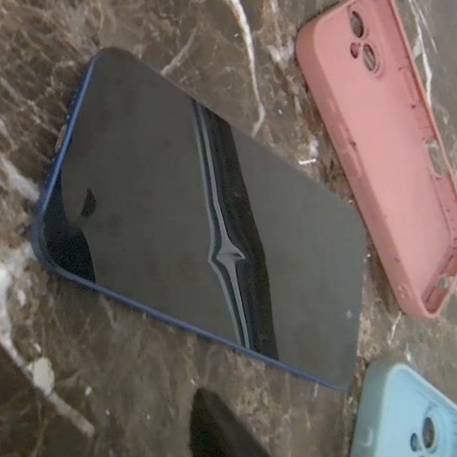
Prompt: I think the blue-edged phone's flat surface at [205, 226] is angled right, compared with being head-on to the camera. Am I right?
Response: yes

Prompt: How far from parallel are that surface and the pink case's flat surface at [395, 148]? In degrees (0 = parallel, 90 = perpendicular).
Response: 2°

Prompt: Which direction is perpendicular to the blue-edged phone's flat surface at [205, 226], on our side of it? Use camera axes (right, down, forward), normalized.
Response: (0.77, -0.05, -0.64)

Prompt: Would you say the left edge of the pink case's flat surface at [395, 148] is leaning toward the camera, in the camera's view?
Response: yes

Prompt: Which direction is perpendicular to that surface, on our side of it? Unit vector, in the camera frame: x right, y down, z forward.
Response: (0.76, -0.02, -0.65)

